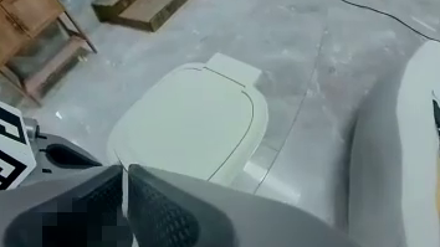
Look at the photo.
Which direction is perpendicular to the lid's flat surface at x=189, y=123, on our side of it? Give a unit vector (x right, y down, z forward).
x=-0.04, y=-0.40, z=-0.91
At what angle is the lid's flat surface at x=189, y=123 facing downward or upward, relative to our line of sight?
24 degrees upward
